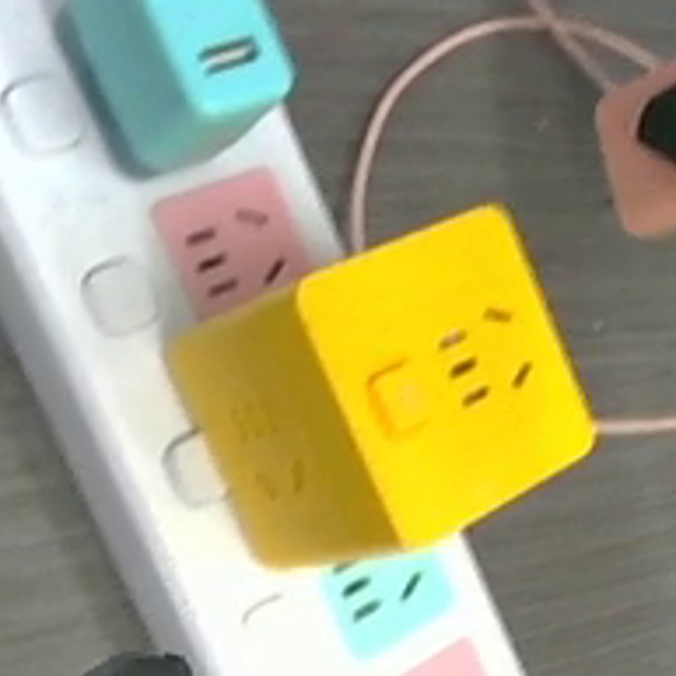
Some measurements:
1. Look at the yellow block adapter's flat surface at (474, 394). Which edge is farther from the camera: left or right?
Right
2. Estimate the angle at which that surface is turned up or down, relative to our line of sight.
Up by 13°
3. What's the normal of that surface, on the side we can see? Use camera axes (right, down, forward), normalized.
(0.51, -0.22, -0.83)
